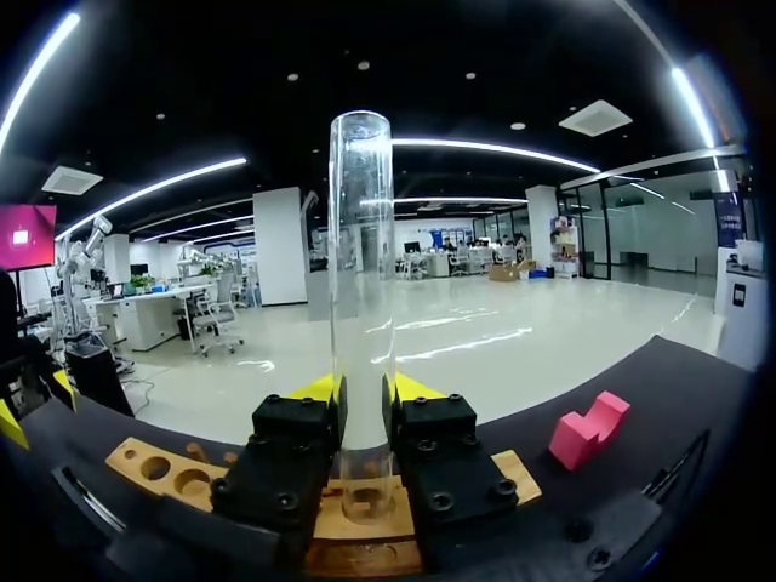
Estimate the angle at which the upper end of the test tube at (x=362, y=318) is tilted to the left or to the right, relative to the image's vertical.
0°

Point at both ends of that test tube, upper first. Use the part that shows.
(x=363, y=112) and (x=365, y=522)

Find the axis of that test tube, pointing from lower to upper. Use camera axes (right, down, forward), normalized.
x=-0.01, y=-1.00, z=0.02

